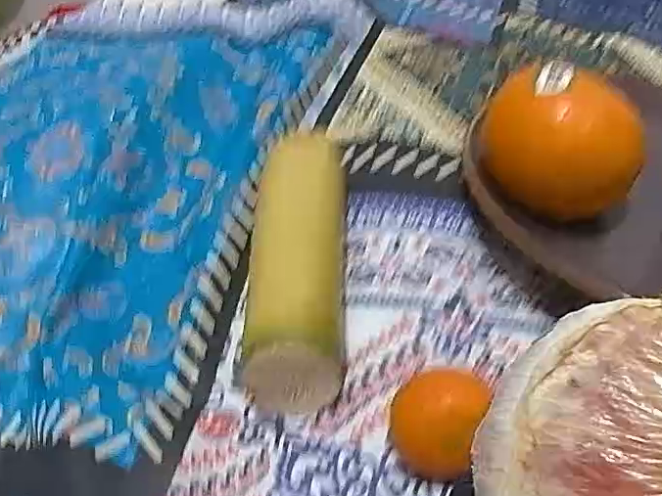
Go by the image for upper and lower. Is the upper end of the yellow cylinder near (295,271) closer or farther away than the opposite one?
farther away

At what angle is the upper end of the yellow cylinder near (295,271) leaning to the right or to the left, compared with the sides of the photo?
3° to the right

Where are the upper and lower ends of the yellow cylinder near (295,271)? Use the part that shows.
(309,130) and (292,412)

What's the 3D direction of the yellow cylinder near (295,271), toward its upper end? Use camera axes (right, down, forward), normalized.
[0.01, -0.79, 0.62]

